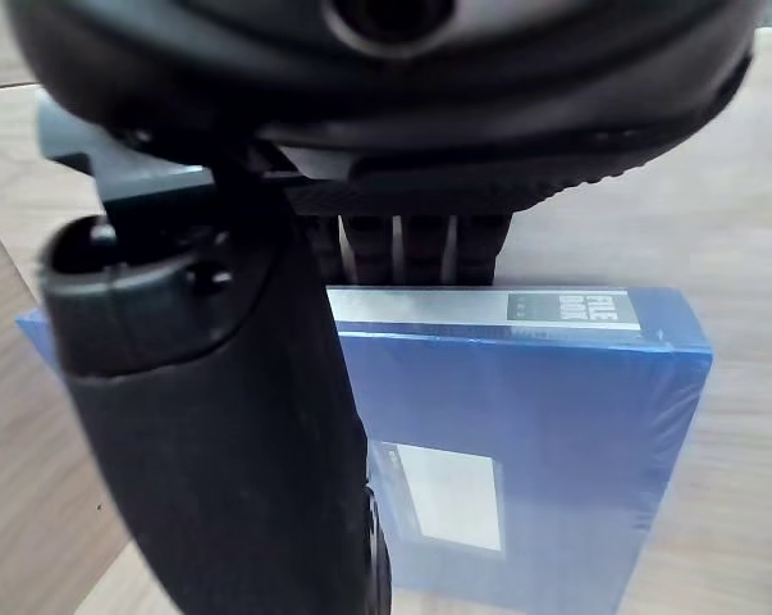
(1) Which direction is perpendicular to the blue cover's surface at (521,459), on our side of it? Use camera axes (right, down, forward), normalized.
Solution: x=-0.18, y=0.58, z=-0.79
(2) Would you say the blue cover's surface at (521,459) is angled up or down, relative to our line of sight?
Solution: down
